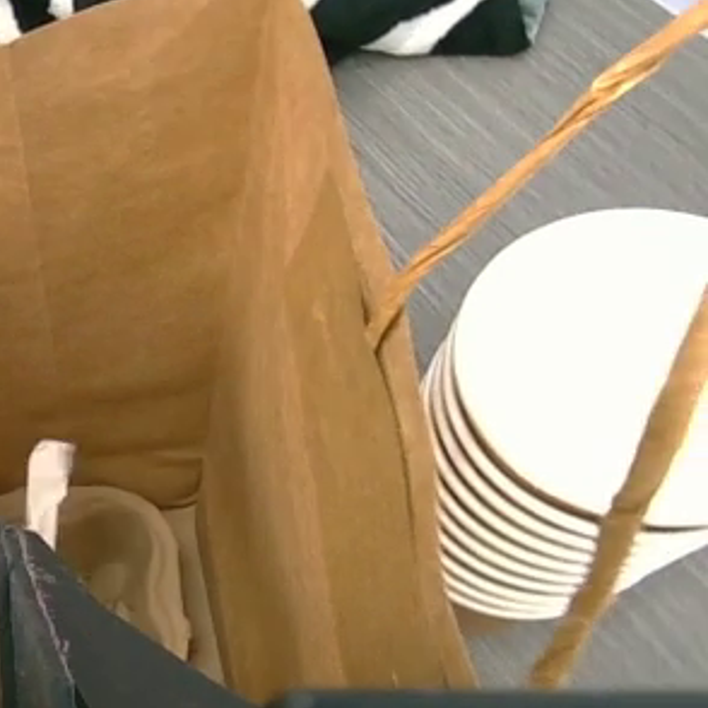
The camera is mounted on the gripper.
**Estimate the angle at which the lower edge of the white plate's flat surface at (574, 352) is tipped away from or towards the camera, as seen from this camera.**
28 deg towards

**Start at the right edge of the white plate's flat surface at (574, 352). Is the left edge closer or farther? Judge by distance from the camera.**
Closer

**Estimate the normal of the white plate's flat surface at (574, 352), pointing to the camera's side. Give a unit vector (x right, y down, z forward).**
[0.10, -0.46, -0.88]

